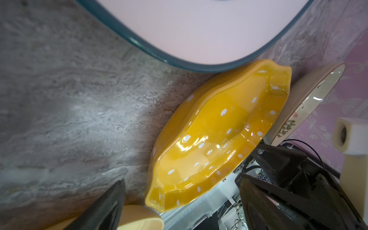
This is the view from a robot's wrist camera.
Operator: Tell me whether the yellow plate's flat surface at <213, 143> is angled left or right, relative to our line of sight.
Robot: Right.
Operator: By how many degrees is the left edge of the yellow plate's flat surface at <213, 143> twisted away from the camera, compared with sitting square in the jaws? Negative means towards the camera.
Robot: -31
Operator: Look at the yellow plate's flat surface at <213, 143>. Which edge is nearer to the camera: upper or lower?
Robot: Upper.
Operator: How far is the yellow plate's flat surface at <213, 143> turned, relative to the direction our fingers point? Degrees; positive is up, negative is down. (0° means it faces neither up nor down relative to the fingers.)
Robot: -13
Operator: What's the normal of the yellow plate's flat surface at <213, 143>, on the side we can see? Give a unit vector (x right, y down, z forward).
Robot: [0.52, 0.56, -0.64]
